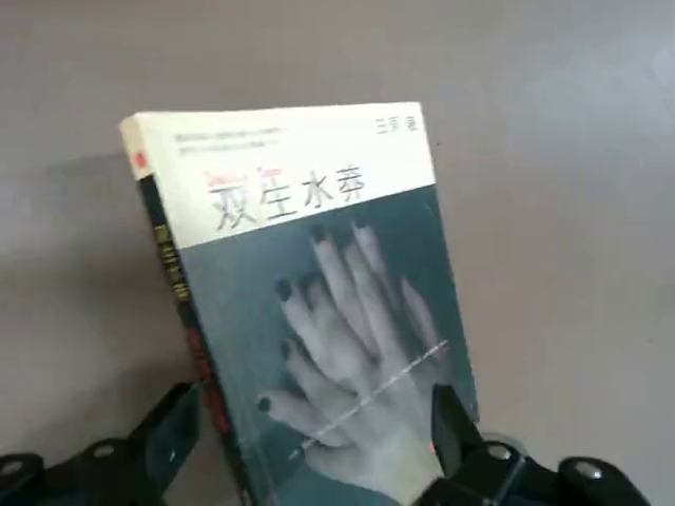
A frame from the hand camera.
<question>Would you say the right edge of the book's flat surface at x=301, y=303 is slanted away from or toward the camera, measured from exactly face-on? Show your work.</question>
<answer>Normal (right, down, forward): x=0.66, y=-0.10, z=-0.75
Result: Away</answer>
